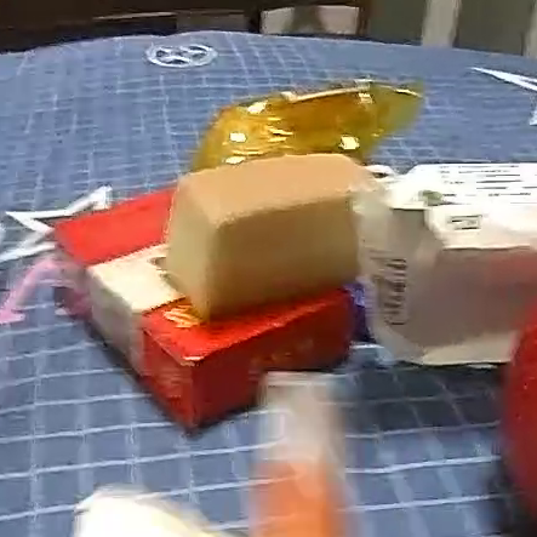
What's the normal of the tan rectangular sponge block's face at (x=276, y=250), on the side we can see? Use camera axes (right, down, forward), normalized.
x=0.41, y=0.42, z=-0.81
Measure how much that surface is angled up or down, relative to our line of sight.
Down by 26°
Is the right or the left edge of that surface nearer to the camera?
Left
